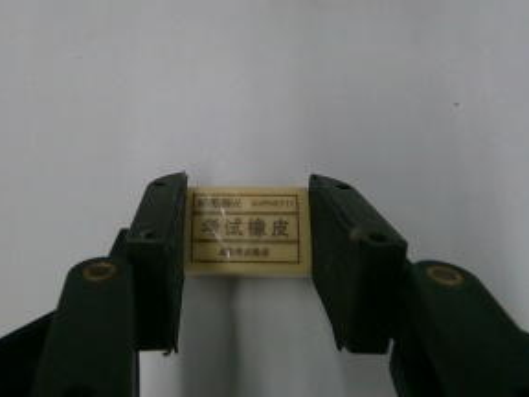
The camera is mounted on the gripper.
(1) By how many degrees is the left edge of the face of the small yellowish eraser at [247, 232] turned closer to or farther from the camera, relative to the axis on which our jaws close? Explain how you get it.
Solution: Normal (right, down, forward): x=0.06, y=-0.24, z=-0.97
Line between the fingertips: x=0.99, y=0.00, z=0.15
Result: 5° farther from the camera
